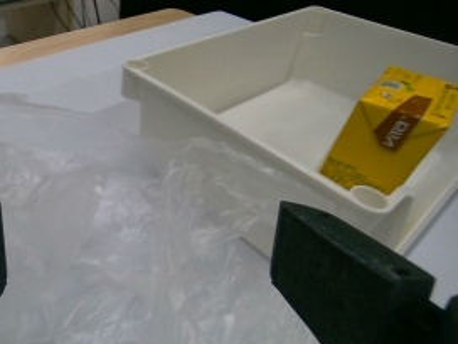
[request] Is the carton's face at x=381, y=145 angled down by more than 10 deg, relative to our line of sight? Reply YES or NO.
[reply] YES
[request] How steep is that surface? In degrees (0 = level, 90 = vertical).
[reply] 89 deg.
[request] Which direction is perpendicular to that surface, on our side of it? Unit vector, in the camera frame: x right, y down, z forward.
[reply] [-0.45, 0.45, -0.77]
